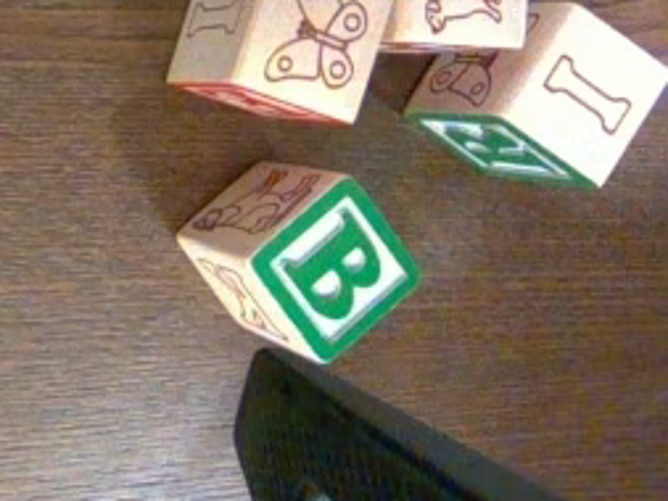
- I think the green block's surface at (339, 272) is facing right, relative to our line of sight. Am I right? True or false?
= True
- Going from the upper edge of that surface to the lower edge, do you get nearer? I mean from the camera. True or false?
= False
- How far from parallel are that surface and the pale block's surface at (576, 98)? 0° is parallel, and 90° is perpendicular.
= 1 degree
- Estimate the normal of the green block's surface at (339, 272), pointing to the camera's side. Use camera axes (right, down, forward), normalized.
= x=0.57, y=0.18, z=-0.80
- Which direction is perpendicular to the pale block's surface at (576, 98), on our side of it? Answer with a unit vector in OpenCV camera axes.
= x=0.56, y=0.17, z=-0.81
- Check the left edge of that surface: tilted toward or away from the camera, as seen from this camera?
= Toward the camera
